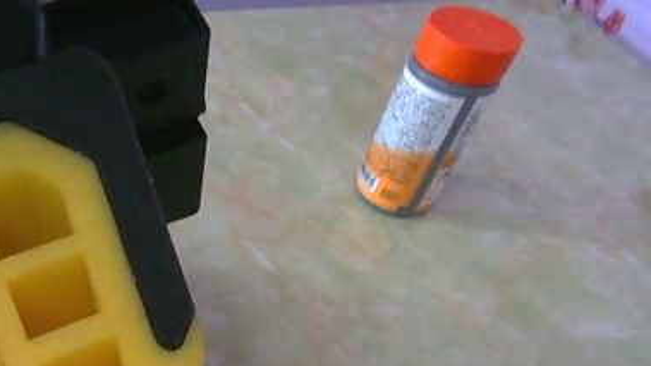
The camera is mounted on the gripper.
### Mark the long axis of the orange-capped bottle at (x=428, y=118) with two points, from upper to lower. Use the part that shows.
(x=480, y=8) and (x=383, y=212)

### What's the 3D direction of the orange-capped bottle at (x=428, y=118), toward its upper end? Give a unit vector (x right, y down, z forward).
(0.27, -0.81, -0.53)

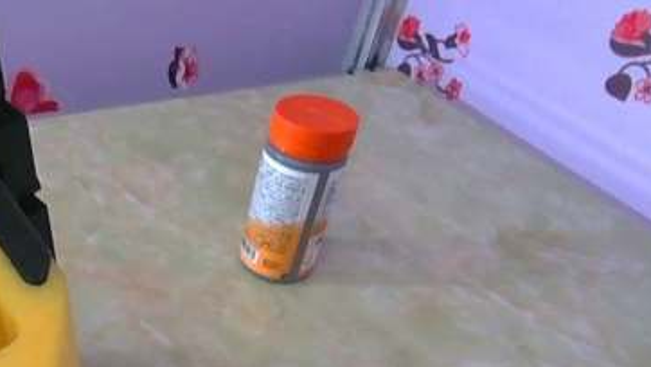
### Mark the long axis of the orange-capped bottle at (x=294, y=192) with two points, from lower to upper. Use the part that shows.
(x=271, y=280) and (x=319, y=96)

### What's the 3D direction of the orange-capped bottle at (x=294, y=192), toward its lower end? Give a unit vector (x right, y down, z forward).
(-0.22, 0.87, 0.44)

